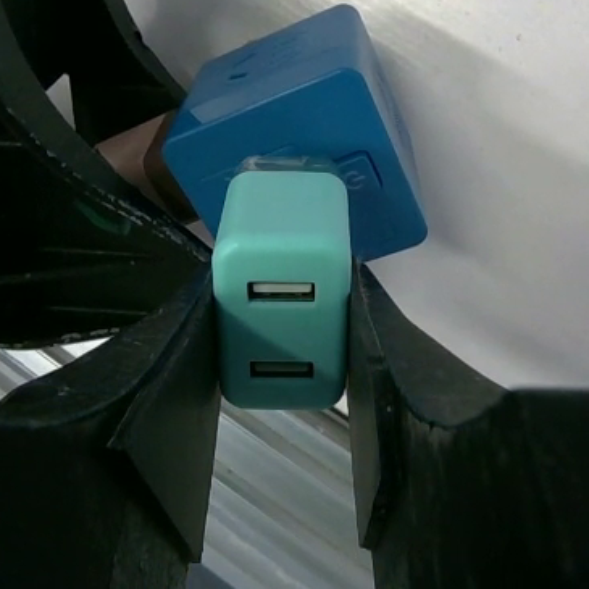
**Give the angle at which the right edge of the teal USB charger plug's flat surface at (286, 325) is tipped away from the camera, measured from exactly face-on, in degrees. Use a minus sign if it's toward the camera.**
-2

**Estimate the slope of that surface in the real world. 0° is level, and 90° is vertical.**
22°

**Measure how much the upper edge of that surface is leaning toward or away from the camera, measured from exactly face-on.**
35° toward

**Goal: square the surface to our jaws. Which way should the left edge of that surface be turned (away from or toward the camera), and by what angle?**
turn it 1° away from the camera

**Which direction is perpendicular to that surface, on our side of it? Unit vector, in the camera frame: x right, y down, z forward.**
[-0.02, 0.53, -0.85]

